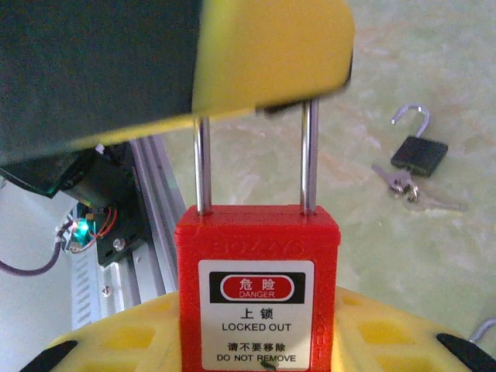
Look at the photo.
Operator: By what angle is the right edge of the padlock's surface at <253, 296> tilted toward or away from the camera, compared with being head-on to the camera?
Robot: Toward by 1°
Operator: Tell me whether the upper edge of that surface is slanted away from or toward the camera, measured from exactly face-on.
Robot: Toward
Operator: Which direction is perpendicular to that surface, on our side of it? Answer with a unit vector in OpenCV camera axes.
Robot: [-0.03, 0.16, -0.99]
